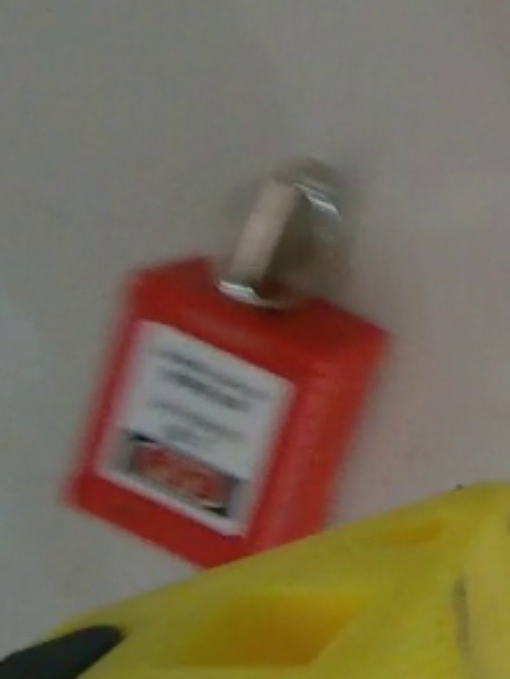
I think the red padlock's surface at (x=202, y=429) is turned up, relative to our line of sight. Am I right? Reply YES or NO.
NO
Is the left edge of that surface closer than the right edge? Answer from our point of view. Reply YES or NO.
NO
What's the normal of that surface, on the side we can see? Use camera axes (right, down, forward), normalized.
[-0.56, 0.25, -0.79]
